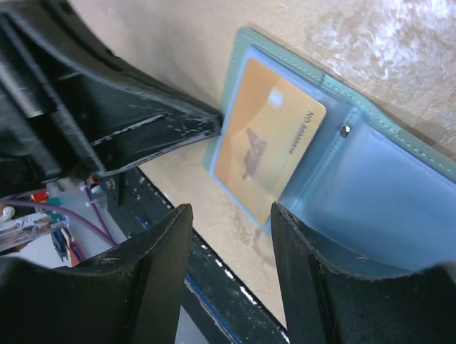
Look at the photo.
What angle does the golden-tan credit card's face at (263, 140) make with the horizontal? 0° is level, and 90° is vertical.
3°.
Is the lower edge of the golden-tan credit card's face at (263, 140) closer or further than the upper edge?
Further.
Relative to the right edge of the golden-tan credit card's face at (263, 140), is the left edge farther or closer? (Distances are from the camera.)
Farther.
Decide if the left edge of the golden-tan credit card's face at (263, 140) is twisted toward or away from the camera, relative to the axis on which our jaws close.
Away.
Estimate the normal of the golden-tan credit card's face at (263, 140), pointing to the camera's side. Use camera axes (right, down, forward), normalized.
x=-0.75, y=0.27, z=-0.61
